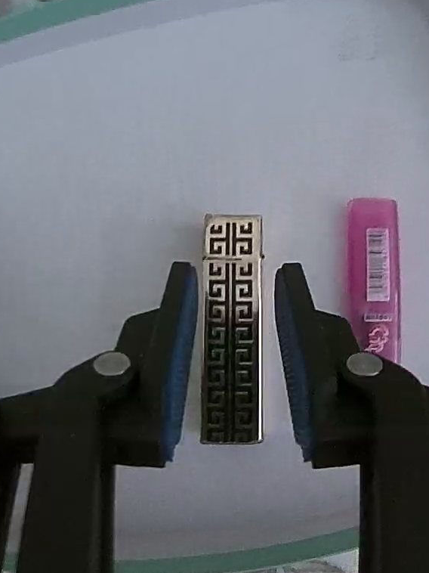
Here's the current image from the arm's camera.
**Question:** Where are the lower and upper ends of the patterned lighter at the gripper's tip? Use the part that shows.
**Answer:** (229, 443) and (232, 214)

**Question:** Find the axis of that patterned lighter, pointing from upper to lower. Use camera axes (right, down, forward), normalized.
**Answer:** x=-0.02, y=0.99, z=-0.11

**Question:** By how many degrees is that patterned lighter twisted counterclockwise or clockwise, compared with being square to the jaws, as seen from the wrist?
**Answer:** CW by 1°

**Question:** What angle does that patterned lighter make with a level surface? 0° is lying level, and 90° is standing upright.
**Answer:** 1°

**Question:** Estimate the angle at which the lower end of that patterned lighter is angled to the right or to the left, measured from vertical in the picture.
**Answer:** left by 1°

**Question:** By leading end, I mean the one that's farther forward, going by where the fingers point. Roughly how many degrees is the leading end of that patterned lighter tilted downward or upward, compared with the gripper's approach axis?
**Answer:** up by 52°

